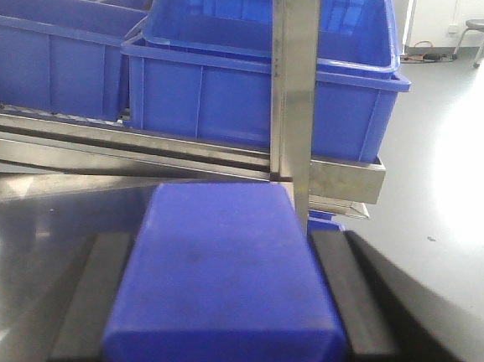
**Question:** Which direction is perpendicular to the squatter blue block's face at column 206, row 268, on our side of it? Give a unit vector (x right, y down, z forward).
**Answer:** [-0.02, -0.89, -0.46]

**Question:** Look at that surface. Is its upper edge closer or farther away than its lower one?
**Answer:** farther away

